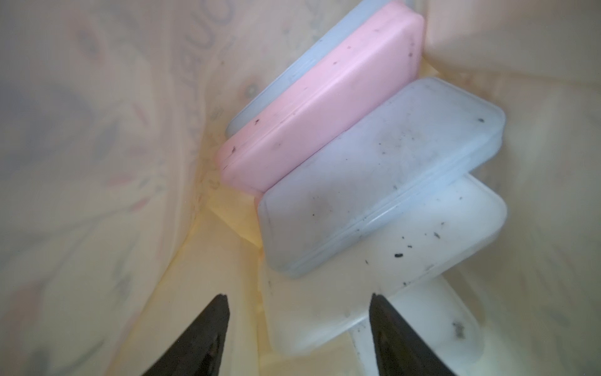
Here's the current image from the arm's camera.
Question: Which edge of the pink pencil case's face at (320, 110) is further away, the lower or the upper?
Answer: The lower edge.

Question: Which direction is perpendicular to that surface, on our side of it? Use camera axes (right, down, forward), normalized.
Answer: x=0.25, y=0.74, z=-0.62

